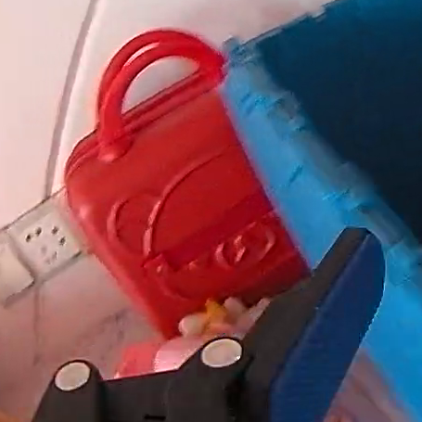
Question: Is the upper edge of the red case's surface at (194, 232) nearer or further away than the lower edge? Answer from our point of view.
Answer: Nearer

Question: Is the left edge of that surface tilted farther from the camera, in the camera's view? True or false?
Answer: False

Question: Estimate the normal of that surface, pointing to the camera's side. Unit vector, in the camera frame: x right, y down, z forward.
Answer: [0.19, 0.41, -0.89]

